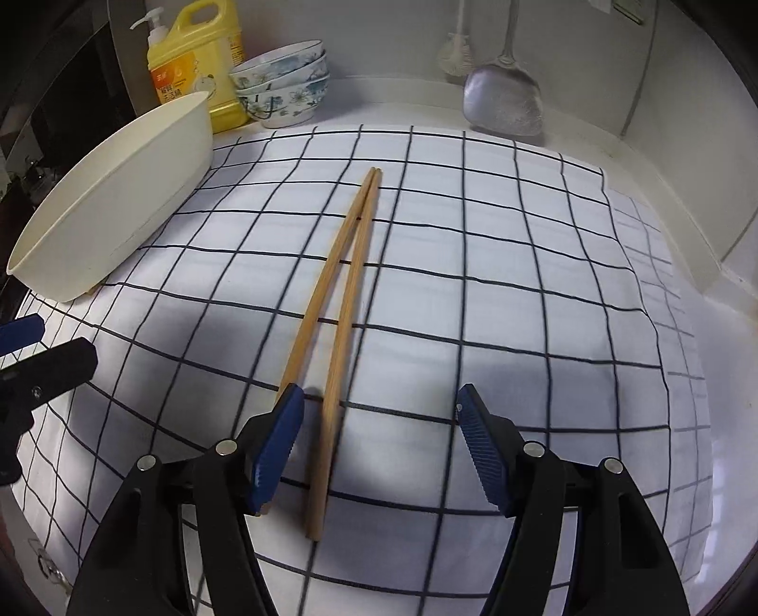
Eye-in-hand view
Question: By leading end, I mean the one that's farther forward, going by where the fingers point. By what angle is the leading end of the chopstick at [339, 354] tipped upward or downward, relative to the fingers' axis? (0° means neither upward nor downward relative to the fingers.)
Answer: 45° up

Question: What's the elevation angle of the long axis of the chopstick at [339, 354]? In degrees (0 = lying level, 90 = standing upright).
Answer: 0°

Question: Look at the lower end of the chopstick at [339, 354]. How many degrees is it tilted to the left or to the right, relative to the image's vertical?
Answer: 10° left

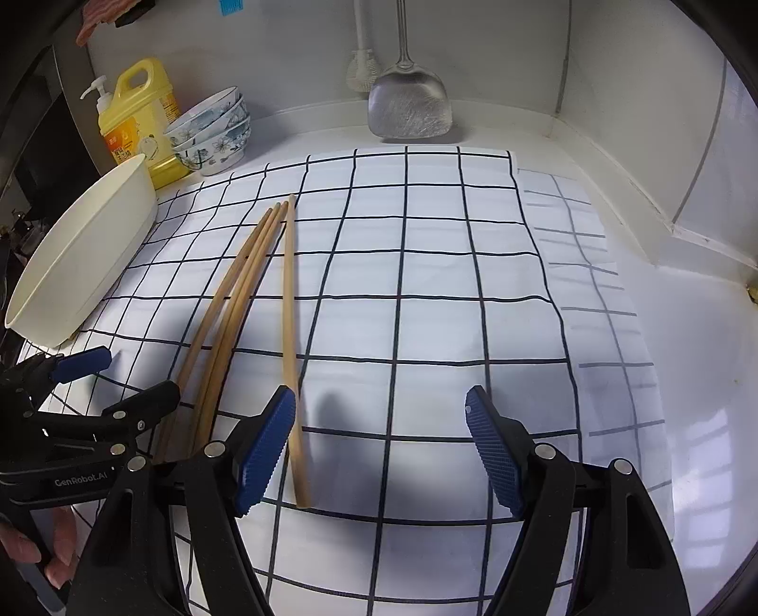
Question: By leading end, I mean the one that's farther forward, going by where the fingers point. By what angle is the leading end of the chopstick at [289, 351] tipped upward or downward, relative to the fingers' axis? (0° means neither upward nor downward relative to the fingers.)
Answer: 42° up

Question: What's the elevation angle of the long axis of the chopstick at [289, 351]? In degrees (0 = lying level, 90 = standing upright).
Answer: 1°

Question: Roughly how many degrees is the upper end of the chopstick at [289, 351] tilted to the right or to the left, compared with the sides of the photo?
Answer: 2° left

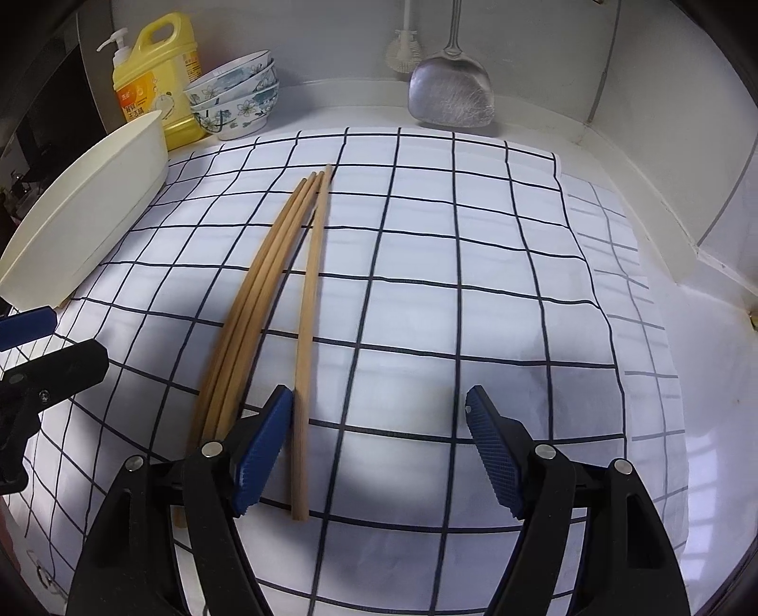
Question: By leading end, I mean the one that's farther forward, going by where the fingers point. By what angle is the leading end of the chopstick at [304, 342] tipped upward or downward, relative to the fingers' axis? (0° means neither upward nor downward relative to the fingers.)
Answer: 45° up

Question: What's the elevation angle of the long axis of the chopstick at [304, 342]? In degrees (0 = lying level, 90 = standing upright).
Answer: 1°

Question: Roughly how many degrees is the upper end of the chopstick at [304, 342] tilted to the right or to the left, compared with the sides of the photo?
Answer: 5° right

